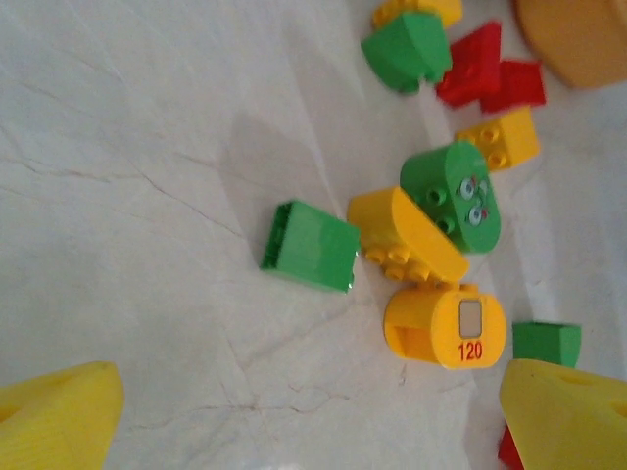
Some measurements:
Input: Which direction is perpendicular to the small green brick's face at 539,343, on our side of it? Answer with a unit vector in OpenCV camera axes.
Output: [-0.84, -0.09, -0.53]
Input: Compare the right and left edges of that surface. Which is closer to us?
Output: Right
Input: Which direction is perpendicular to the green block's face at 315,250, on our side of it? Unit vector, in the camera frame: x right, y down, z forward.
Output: [0.55, -0.09, -0.83]
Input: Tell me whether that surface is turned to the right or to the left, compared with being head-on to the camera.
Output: Right
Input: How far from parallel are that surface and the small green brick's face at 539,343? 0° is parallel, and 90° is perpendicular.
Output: 89°
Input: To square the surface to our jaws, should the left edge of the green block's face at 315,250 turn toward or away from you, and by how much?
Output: Turn it away from me by 33°
